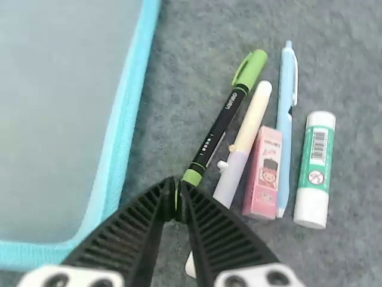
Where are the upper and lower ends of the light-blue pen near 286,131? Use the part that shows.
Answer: 290,40 and 282,218
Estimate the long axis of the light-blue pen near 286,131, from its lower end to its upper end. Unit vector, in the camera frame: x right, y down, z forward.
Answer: (0.18, -0.89, 0.42)
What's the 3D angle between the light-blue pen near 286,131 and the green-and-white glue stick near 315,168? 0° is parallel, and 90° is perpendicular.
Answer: 7°
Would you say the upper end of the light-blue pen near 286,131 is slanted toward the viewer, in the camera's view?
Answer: No
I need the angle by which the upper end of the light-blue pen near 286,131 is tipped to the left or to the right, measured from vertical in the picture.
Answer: 2° right
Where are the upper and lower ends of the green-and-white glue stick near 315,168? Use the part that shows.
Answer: 322,110 and 308,227
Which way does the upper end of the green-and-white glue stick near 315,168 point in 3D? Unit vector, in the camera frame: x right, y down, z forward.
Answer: (0.27, -0.90, 0.35)
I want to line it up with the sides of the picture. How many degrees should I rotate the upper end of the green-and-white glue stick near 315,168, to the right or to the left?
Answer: Turn it 7° left
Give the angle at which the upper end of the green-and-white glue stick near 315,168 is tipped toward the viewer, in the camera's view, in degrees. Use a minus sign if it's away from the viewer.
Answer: -22
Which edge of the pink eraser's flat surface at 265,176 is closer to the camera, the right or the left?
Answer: Left
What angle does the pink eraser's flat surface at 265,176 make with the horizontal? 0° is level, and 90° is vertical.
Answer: 5°
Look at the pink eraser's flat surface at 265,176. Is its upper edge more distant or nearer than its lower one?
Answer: More distant
